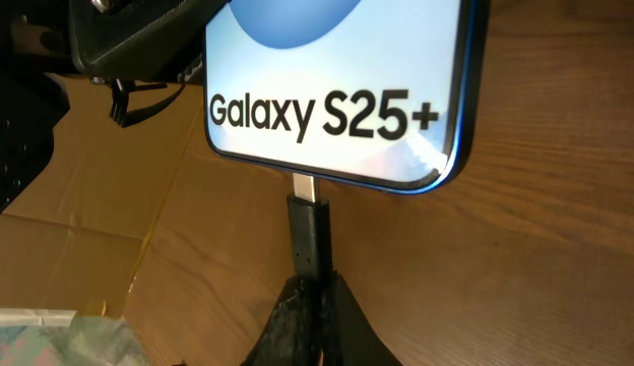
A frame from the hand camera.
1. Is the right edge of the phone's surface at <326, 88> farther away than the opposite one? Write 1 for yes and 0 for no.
0
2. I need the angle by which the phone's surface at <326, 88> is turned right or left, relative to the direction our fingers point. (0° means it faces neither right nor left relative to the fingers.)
Left by 40°.
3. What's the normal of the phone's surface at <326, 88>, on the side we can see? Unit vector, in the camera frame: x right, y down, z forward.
(-0.61, 0.10, -0.79)
